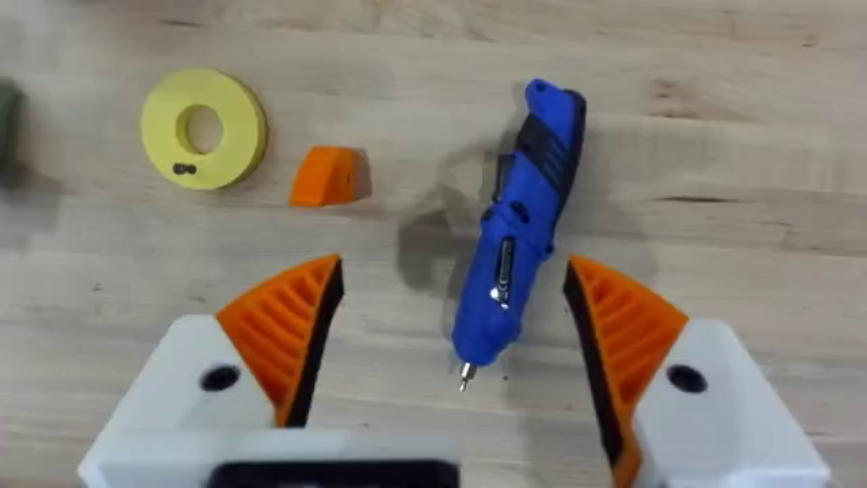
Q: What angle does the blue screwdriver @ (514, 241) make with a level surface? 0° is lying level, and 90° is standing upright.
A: 2 degrees
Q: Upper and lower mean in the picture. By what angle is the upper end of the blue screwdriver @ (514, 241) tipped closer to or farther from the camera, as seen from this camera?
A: 3 degrees closer
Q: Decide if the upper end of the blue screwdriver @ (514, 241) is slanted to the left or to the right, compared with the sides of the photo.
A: Right
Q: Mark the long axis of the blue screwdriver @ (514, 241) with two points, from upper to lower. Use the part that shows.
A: (569, 88) and (461, 391)
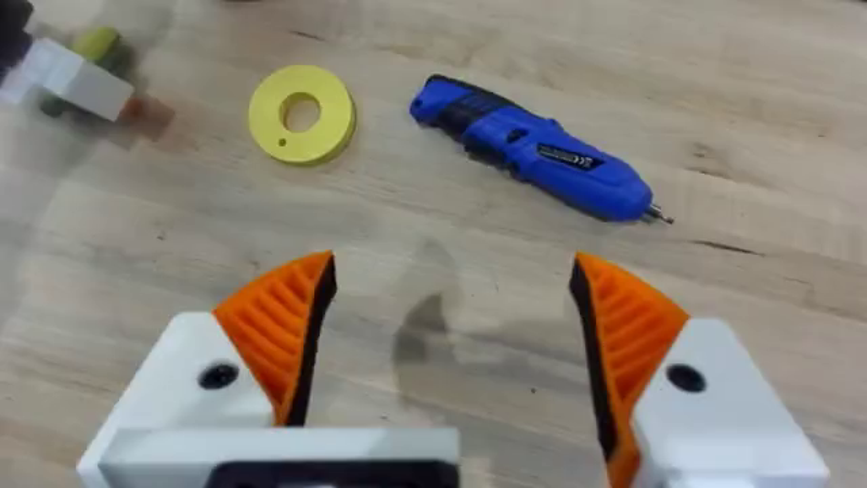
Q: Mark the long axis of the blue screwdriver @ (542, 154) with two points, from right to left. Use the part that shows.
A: (671, 224) and (419, 88)
